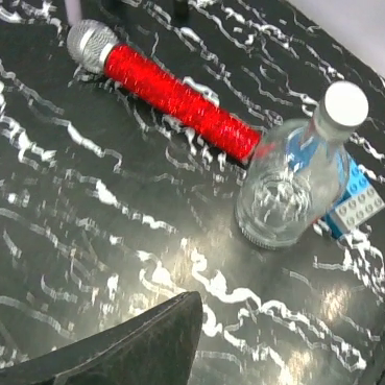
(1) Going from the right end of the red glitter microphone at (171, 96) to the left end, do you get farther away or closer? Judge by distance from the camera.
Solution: Farther away.
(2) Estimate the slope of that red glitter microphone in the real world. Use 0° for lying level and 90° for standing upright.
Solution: 2°.
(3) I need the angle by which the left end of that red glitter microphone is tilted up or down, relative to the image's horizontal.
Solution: Up by 33°.
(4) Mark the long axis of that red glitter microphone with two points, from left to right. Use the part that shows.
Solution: (70, 31) and (254, 148)
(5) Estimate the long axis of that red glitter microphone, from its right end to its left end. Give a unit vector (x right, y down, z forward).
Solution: (-0.85, -0.51, 0.12)
